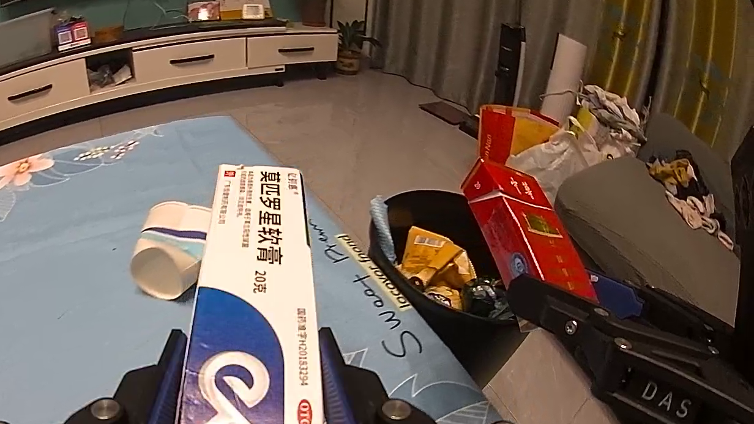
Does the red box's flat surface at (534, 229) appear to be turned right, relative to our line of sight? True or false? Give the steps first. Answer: Normal (right, down, forward): x=0.42, y=-0.65, z=-0.64
Result: true
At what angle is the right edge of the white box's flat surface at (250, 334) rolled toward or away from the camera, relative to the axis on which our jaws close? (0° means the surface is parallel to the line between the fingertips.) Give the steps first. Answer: Normal (right, down, forward): x=0.27, y=-0.77, z=-0.57
Line between the fingertips: x=0.94, y=0.02, z=0.34
Result: 2 deg away
